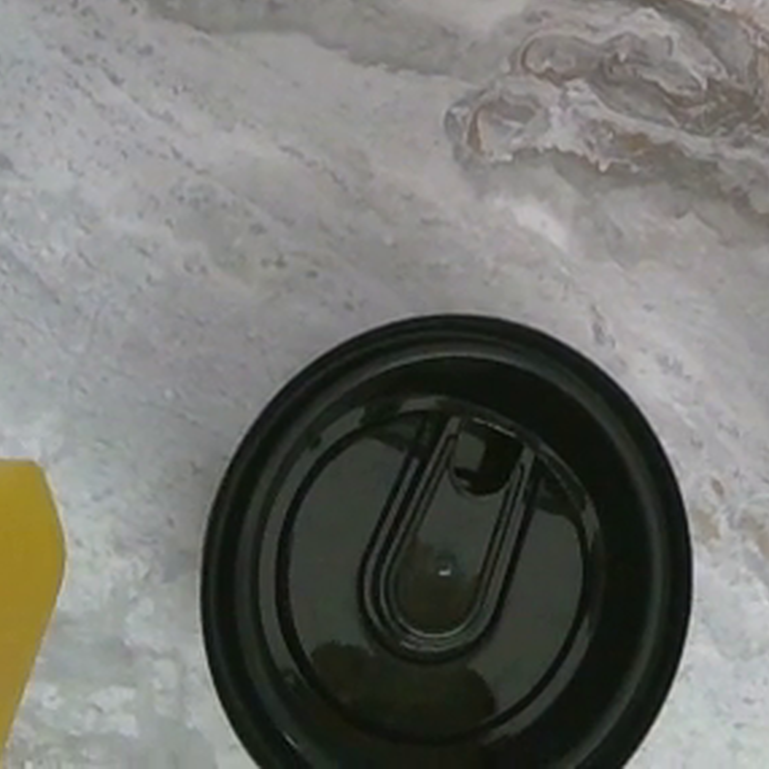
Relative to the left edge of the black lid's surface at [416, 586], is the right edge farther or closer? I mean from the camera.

Farther.

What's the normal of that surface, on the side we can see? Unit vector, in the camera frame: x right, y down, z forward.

[0.15, -0.03, -0.99]

